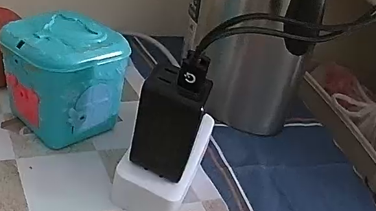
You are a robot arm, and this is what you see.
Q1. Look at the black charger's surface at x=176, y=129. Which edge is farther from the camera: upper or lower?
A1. Lower

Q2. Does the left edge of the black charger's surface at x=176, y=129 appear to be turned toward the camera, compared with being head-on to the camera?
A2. No

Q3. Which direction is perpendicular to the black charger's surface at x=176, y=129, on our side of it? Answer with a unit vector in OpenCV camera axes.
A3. [-0.22, 0.49, -0.84]

